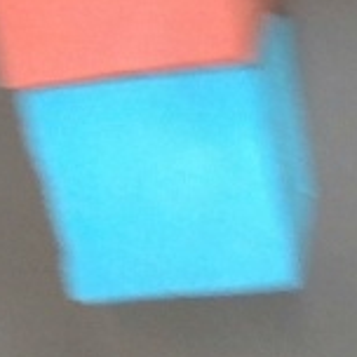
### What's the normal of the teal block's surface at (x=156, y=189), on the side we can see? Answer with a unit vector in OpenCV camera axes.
(-0.24, 0.31, -0.92)

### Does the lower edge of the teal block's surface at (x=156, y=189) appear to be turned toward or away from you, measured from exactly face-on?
Away.

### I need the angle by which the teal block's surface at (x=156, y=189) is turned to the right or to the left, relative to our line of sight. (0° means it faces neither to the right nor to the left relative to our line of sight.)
16° left.

